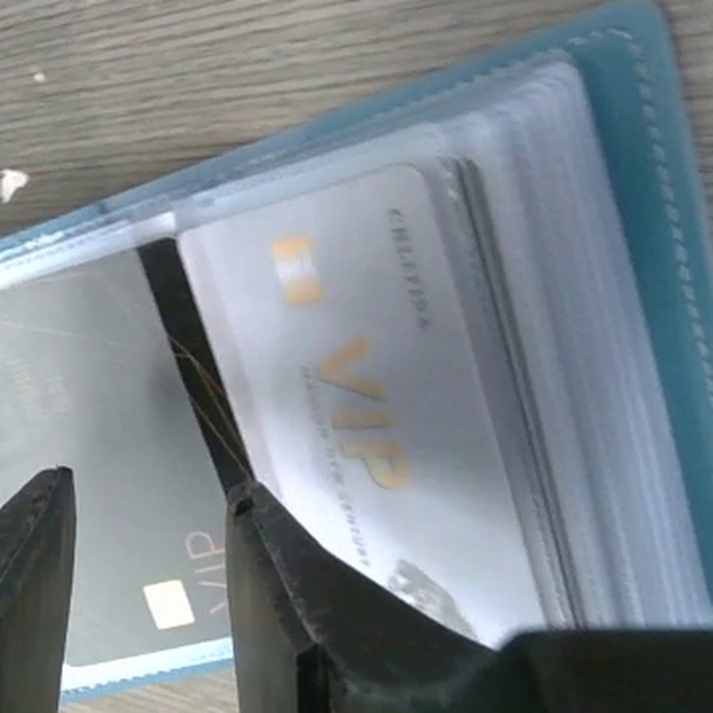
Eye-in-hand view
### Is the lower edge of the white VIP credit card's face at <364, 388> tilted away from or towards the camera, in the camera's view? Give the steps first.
Normal (right, down, forward): x=-0.35, y=0.29, z=-0.89
Result: away

